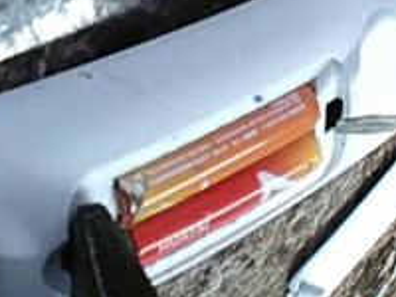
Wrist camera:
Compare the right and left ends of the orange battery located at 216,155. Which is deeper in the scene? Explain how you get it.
Ends: right 317,99; left 113,206
Axis, left to right (right, down, forward): (0.76, -0.37, 0.52)
Result: the right end

